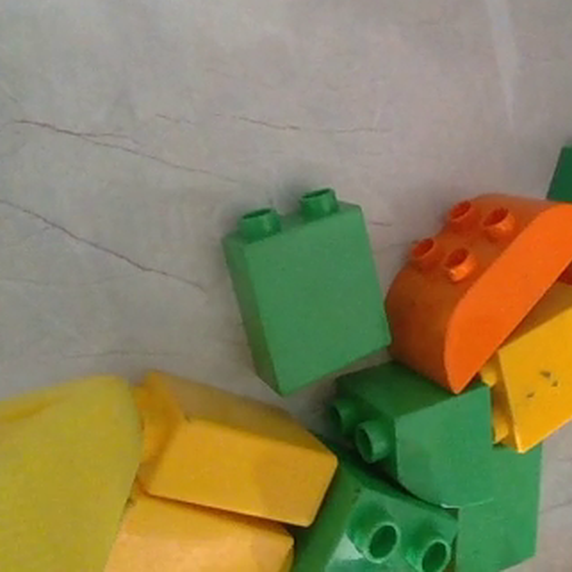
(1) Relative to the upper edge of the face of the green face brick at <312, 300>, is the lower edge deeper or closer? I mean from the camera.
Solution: deeper
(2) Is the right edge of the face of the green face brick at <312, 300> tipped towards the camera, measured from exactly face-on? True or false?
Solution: false
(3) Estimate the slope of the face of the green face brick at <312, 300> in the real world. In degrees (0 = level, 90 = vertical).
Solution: 1°
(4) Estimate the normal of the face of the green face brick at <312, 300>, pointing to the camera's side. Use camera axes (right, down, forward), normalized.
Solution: x=0.36, y=0.21, z=-0.91
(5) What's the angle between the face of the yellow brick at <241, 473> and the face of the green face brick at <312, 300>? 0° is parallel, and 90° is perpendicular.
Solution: 1°
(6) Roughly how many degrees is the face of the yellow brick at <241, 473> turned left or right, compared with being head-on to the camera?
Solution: 21° right
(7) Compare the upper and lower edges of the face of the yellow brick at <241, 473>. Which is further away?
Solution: lower
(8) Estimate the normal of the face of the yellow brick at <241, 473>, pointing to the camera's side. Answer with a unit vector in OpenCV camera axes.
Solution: x=0.37, y=0.20, z=-0.91
